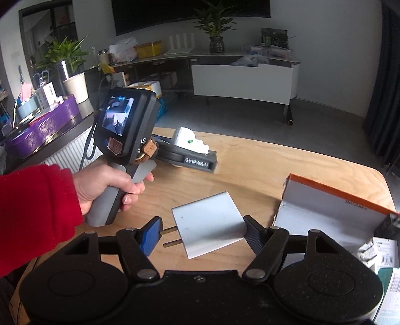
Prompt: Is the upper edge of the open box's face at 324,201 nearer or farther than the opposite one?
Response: Nearer.

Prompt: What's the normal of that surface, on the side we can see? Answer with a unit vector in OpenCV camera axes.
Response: [-0.53, 0.48, -0.70]

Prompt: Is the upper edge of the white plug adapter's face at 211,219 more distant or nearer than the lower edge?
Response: More distant.

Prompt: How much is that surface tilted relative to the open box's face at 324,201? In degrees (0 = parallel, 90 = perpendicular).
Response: 77°.

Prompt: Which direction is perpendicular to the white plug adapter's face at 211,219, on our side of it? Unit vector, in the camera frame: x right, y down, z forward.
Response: [-0.05, -0.68, -0.73]

